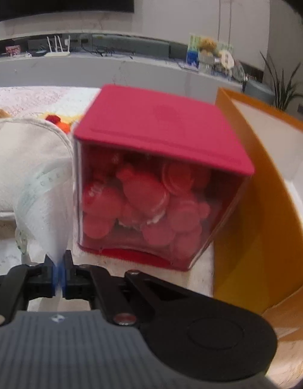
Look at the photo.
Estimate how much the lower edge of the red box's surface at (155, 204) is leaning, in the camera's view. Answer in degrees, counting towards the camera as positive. -38
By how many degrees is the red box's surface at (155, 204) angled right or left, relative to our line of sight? Left by 1 deg
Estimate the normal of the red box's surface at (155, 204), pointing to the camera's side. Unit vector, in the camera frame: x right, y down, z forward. [-0.02, 0.58, -0.81]
